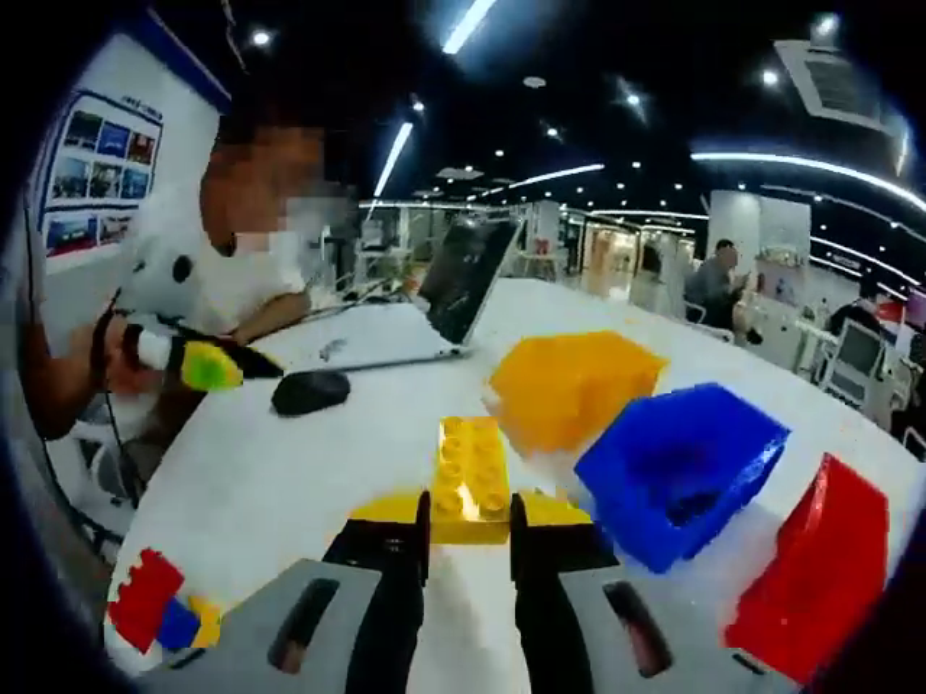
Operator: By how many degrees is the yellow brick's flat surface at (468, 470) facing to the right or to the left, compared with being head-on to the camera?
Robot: 1 degree right
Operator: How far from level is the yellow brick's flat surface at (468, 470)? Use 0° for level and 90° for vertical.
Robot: 3 degrees
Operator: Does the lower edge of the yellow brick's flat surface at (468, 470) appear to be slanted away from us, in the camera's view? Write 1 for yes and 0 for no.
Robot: 0
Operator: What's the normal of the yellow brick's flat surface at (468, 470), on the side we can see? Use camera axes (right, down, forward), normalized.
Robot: (0.00, -0.93, -0.38)
